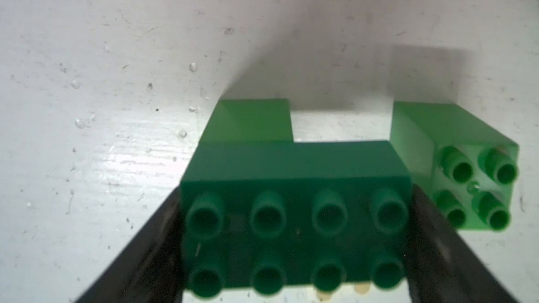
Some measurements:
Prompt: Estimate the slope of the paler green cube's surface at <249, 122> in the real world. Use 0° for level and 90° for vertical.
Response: 89 degrees

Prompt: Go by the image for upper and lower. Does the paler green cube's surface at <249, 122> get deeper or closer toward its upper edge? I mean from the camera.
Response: deeper

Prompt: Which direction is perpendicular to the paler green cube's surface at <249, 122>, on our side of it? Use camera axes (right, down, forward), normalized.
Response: x=0.02, y=-0.89, z=-0.46

